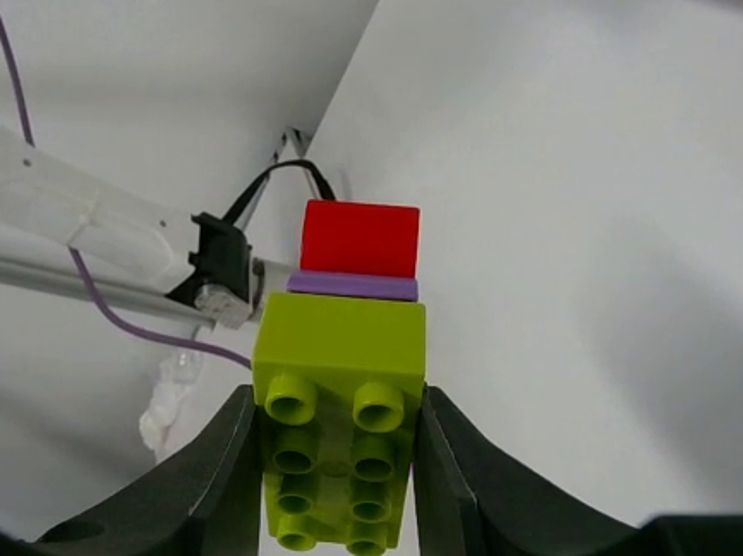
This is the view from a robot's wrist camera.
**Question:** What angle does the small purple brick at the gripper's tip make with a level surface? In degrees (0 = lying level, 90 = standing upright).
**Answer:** 61 deg.

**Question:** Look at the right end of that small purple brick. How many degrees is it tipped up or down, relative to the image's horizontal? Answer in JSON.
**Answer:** {"direction": "down", "degrees": 4}

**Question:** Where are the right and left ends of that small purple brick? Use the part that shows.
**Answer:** (418,290) and (287,280)

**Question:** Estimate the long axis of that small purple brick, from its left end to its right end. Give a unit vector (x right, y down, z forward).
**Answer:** [1.00, 0.08, 0.02]

